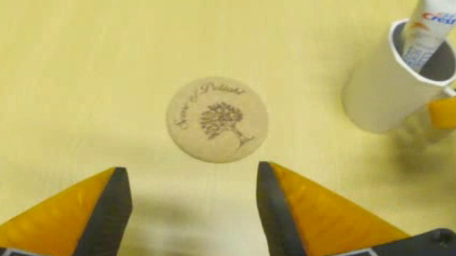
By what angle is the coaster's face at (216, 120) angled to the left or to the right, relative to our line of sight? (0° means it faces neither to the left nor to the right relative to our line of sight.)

right by 10°

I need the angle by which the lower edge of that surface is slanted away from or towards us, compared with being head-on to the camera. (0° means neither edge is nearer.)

towards by 25°

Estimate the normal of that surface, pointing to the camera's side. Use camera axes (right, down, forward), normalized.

x=0.18, y=-0.40, z=-0.90

